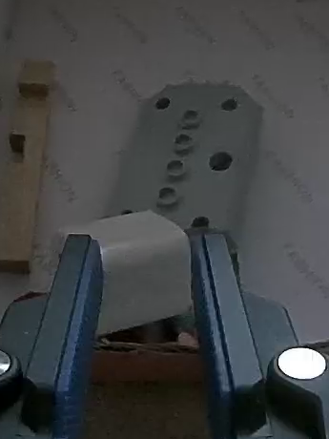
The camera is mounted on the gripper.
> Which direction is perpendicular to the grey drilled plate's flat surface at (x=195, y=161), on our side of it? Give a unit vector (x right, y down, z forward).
(-0.19, -0.49, -0.85)
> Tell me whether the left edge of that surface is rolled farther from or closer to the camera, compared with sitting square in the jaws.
Farther from the camera
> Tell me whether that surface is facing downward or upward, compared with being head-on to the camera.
Upward
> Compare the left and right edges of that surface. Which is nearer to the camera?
The right edge
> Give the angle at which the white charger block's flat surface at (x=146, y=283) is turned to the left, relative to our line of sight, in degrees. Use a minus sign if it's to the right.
-14
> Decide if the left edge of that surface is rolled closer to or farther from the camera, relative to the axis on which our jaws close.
Closer to the camera
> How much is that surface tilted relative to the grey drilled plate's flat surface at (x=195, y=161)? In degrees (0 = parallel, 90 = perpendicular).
34°
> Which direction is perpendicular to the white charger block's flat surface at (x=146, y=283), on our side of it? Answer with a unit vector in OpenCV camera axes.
(0.26, -0.15, -0.95)
